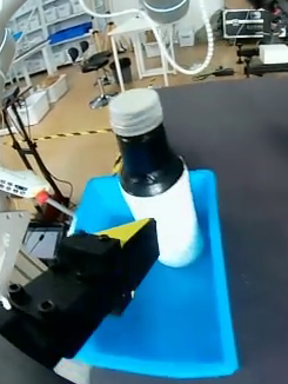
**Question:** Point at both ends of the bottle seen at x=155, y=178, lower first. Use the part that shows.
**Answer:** x=192, y=262 and x=127, y=90

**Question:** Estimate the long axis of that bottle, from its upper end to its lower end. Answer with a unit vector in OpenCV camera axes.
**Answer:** x=0.32, y=0.74, z=0.59

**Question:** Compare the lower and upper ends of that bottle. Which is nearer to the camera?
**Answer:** Upper

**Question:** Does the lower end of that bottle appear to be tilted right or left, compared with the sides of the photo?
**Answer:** Right

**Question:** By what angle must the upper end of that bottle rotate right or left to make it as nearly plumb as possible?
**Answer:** Turn it 1° right

